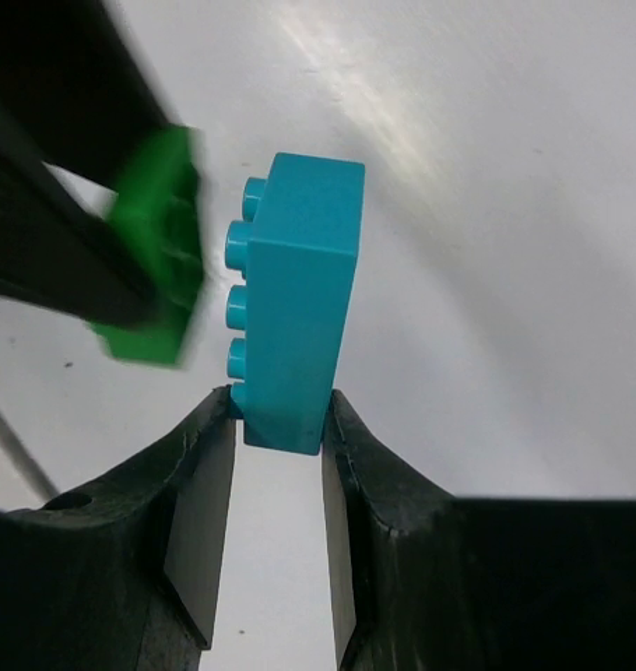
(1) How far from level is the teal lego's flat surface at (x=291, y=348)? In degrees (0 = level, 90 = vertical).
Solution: 38 deg.
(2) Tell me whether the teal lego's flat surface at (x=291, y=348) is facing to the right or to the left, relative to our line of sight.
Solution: To the left.
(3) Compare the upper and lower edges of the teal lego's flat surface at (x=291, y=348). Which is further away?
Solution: The lower edge.
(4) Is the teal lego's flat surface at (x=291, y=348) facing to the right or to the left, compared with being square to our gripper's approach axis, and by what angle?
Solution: 5 deg to the left.
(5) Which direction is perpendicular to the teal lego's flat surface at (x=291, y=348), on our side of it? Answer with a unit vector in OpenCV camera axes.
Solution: (-0.08, 0.71, -0.70)
